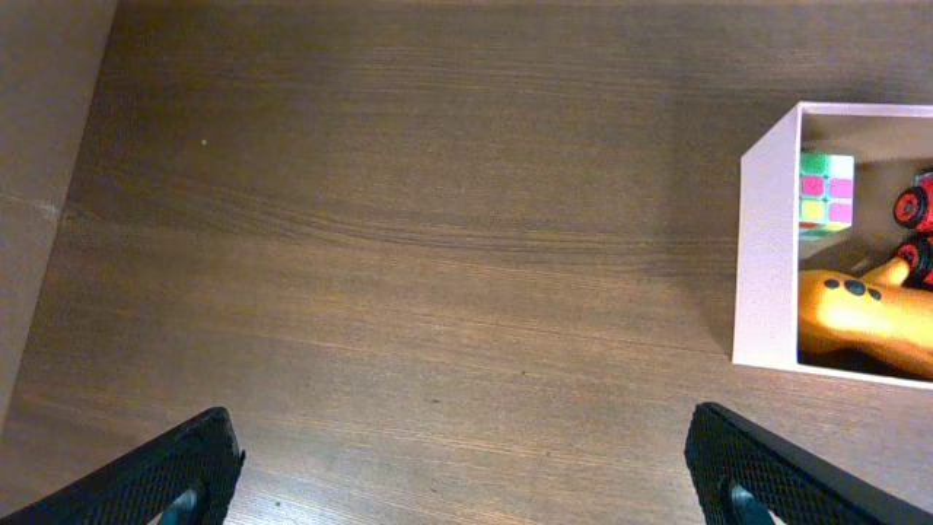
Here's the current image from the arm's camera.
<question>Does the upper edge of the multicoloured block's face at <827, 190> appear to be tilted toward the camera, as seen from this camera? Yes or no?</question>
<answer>No</answer>
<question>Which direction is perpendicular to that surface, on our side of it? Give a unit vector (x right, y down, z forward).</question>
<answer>[-0.15, -0.16, -0.98]</answer>
